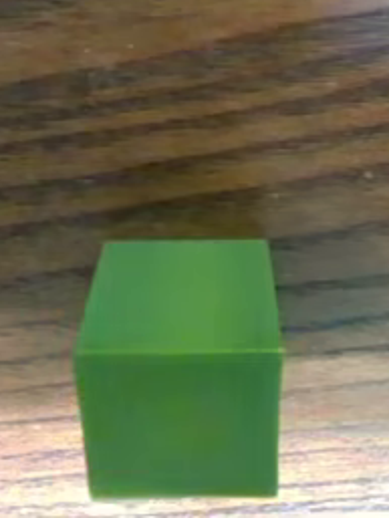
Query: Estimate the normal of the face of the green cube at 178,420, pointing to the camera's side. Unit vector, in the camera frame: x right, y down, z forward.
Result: x=-0.02, y=0.49, z=-0.87
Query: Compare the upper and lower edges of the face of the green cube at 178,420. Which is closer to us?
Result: Upper.
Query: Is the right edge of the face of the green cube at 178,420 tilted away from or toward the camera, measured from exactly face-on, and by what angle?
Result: 3 degrees toward.
